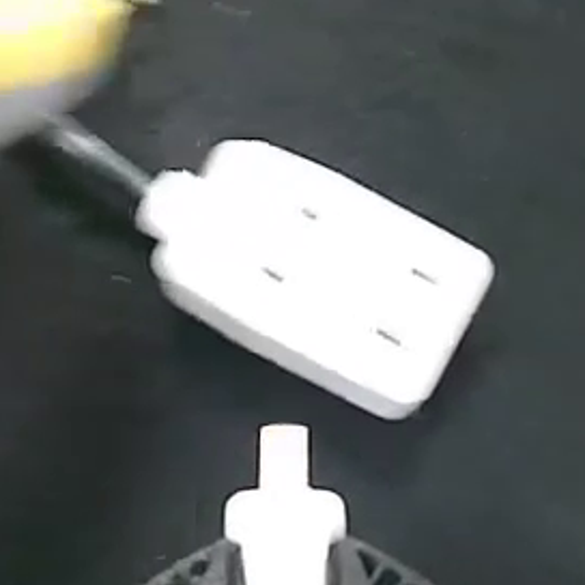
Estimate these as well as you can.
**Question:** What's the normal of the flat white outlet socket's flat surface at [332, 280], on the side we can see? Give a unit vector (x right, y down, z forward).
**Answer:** (-0.04, -0.28, -0.96)

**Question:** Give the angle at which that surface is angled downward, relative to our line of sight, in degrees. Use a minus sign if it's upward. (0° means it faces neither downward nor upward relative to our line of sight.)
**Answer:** -17

